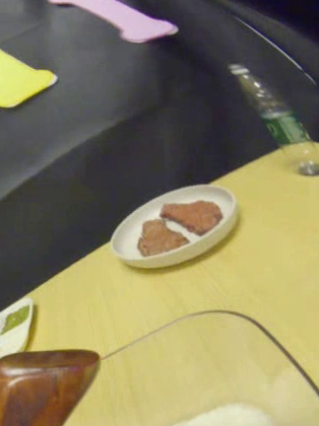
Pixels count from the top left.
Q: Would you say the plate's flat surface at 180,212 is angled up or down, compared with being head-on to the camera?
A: Up.
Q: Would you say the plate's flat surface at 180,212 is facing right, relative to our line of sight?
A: No.
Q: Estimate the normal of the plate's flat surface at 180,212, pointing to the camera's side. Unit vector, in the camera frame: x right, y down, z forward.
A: [-0.44, -0.78, -0.46]
